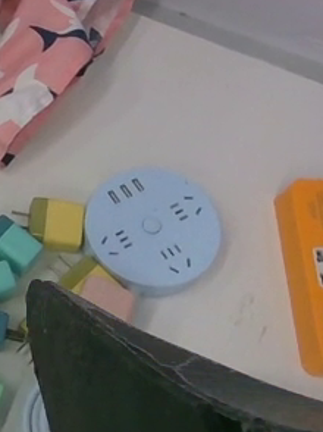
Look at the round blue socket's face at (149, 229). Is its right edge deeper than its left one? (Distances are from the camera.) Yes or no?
yes

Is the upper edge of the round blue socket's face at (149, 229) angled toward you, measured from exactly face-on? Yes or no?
no

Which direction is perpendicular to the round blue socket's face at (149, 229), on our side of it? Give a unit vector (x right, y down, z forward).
[0.26, -0.39, -0.88]

